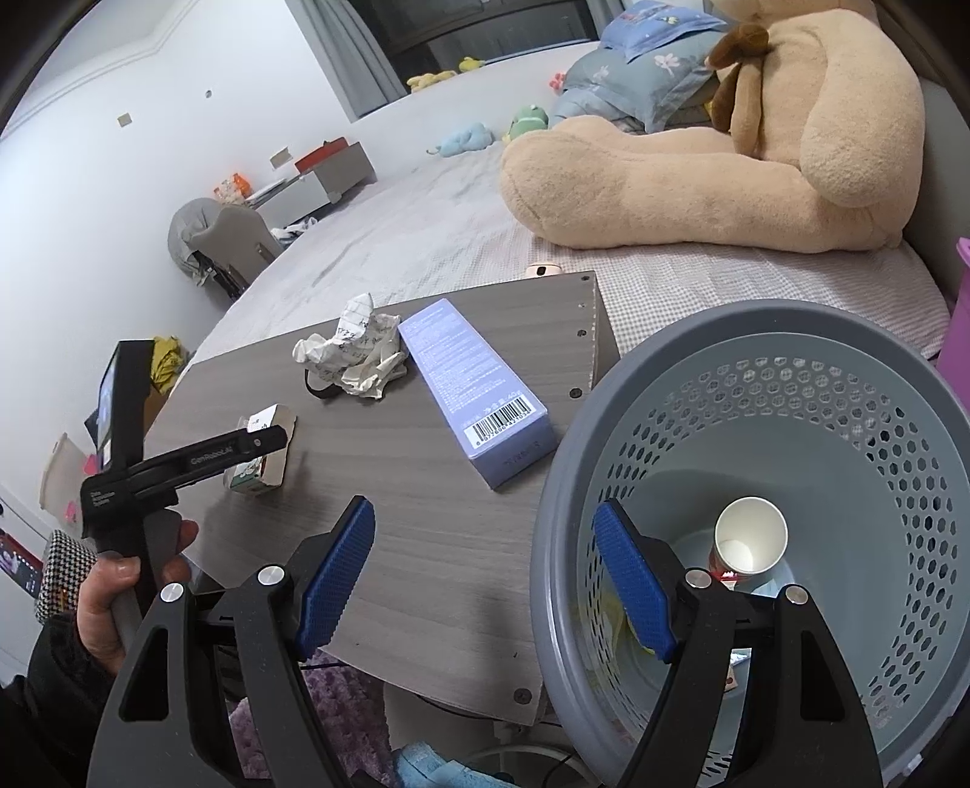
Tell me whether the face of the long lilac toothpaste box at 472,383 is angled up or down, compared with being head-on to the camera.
up

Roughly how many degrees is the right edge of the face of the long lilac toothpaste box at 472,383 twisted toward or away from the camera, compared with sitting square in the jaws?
20 degrees toward

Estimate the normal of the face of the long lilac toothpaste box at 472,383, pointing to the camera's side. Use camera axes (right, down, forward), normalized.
(-0.34, -0.64, -0.69)

